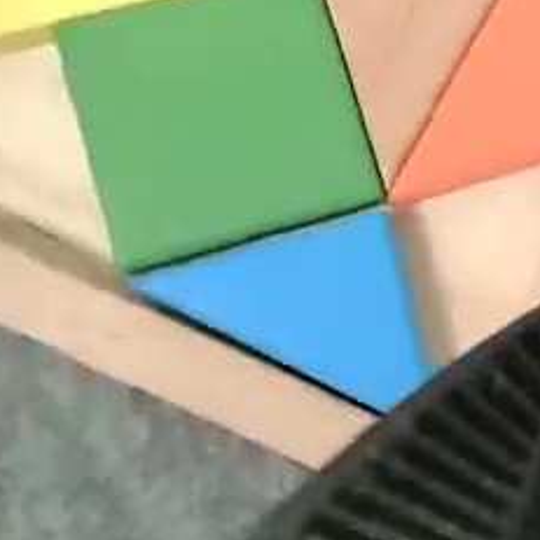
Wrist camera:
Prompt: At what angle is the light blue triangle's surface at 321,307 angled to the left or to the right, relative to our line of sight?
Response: 6 degrees left.

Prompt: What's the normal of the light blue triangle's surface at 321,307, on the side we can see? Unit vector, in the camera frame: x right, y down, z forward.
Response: x=-0.14, y=-0.02, z=-0.99

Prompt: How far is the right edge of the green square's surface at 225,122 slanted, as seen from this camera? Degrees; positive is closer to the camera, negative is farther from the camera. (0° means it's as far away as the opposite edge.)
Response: 13

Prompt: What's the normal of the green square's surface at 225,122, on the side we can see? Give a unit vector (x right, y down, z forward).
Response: x=-0.19, y=-0.03, z=-0.98

